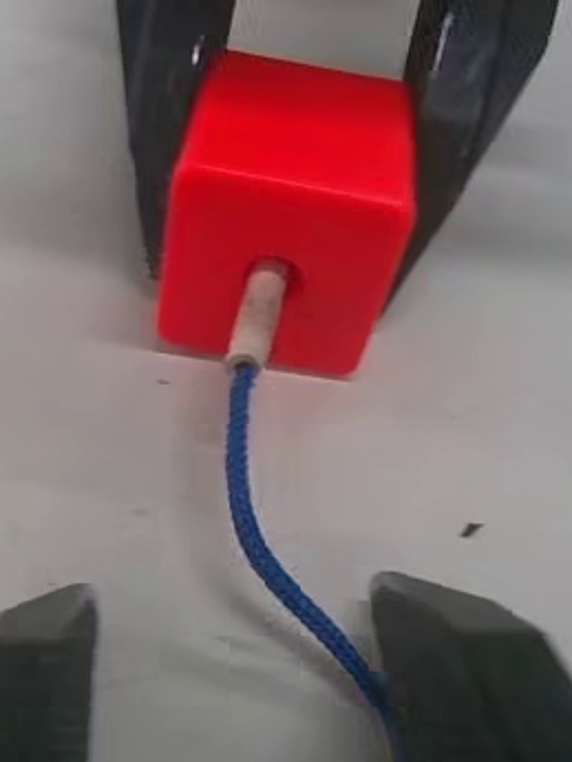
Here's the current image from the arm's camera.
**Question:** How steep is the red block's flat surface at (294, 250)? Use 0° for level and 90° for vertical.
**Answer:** 86 degrees

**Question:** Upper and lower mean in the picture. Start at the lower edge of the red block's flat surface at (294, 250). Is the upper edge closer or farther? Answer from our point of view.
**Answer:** closer

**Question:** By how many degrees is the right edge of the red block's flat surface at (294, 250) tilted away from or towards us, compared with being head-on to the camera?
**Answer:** 4 degrees towards us

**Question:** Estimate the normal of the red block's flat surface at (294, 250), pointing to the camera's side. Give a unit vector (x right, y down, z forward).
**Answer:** x=-0.07, y=0.70, z=-0.71

